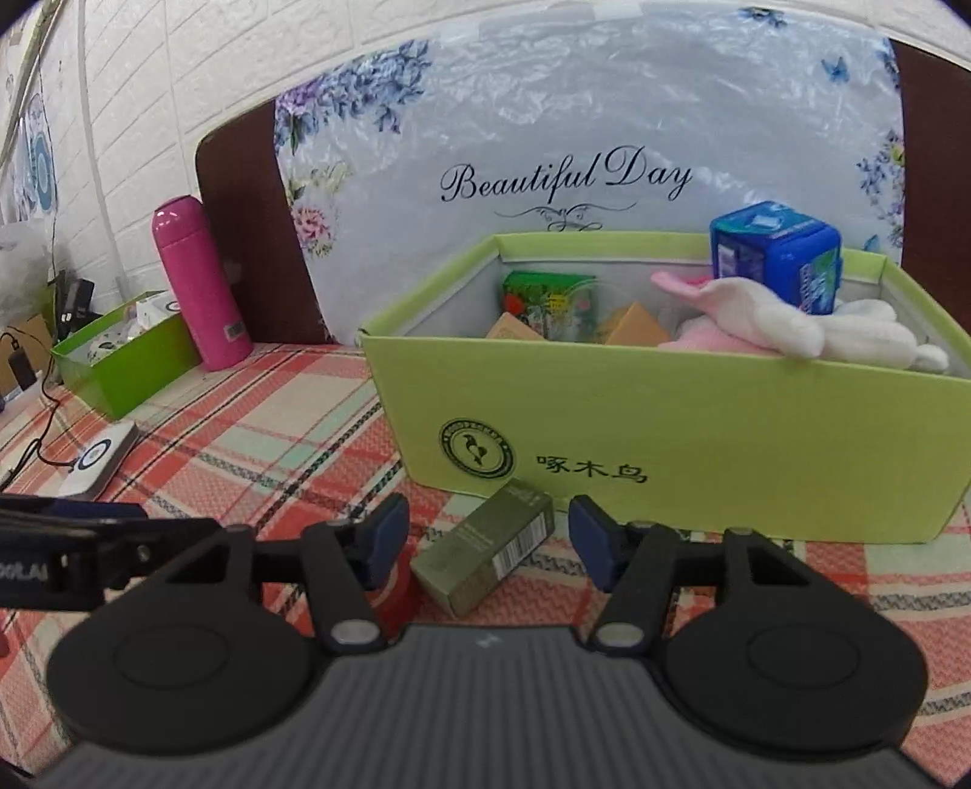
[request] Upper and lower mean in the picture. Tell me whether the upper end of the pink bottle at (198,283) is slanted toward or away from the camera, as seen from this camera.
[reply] toward the camera
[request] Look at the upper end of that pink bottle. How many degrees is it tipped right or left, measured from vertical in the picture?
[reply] 20° left
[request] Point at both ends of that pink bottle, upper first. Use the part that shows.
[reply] (170,200) and (232,365)
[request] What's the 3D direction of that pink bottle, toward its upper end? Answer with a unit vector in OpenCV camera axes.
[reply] [-0.16, -0.82, -0.55]
